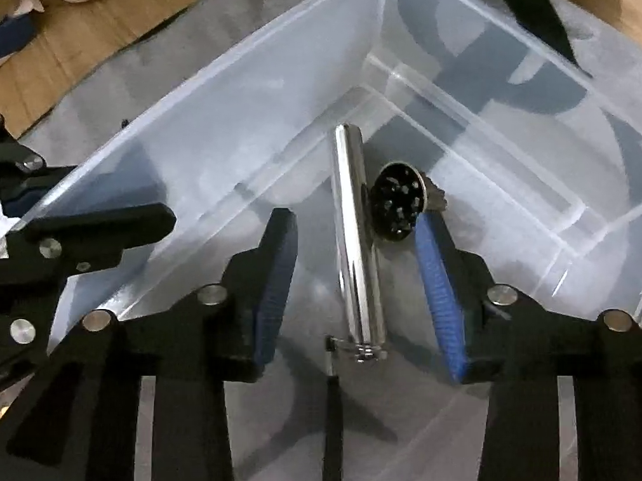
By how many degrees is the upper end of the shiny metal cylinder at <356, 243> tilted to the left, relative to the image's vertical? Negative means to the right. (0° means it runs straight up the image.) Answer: 6
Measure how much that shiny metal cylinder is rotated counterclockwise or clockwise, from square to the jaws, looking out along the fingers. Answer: CCW by 8 deg
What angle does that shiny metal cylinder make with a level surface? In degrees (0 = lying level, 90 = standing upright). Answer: 2 deg
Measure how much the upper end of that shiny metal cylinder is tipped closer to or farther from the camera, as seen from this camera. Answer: farther by 14 deg
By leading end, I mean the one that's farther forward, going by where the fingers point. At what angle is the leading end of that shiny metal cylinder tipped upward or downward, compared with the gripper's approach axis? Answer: up by 46 deg
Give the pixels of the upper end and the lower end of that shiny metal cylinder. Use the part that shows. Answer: <344, 124> and <368, 360>
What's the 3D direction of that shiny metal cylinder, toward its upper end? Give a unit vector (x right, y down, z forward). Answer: x=-0.07, y=-0.97, z=0.23
